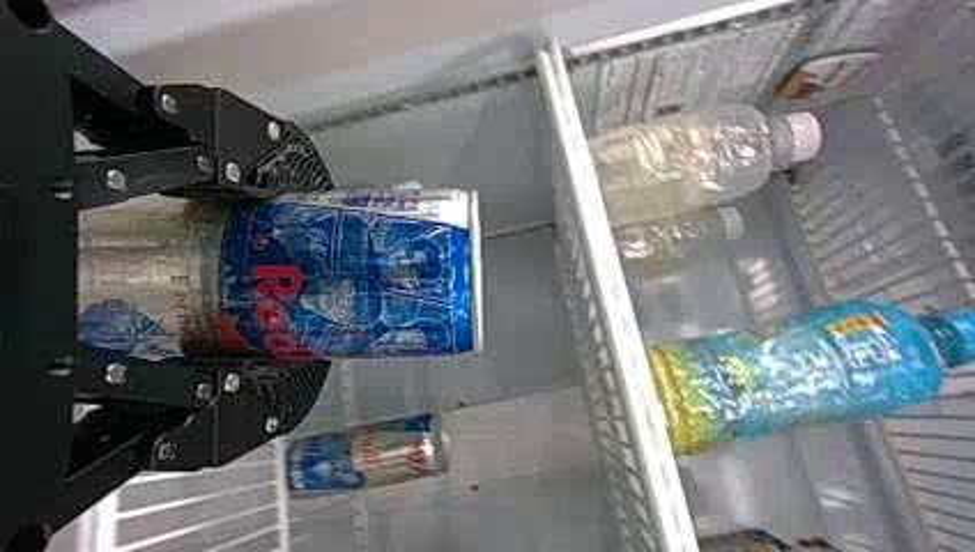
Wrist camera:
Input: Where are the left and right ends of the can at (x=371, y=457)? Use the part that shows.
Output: (x=288, y=471) and (x=448, y=444)
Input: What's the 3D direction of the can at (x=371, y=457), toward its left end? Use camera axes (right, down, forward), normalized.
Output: x=-0.98, y=0.19, z=0.10
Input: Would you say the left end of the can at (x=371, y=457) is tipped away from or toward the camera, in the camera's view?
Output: Away
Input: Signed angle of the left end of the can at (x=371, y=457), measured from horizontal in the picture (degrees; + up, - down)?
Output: -9
